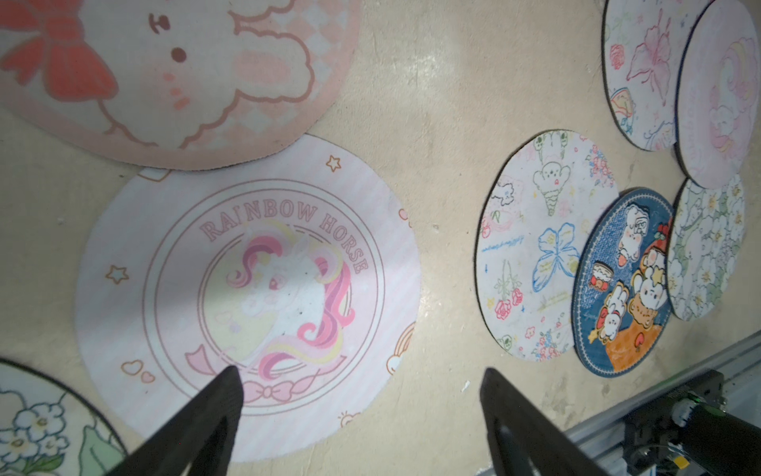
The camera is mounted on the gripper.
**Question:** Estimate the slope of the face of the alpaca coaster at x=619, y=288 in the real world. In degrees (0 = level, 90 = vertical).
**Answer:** 1°

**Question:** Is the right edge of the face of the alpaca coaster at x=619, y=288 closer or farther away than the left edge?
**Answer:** farther away

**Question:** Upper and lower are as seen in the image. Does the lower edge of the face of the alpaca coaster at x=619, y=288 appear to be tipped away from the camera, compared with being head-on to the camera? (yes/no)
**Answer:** yes

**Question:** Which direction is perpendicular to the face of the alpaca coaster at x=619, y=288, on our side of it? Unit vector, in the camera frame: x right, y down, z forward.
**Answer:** [0.40, 0.14, -0.91]

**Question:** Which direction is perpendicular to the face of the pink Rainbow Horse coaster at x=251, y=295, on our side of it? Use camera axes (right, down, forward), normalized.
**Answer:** [0.37, 0.15, -0.92]

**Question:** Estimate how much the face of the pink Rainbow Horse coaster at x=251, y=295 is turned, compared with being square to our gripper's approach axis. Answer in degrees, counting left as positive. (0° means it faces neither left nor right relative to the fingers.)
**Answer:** -21

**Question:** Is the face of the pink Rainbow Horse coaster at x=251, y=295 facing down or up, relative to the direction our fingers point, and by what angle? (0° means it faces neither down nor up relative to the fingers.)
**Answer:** 19° up

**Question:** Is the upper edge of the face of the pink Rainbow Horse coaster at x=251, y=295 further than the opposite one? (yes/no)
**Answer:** no

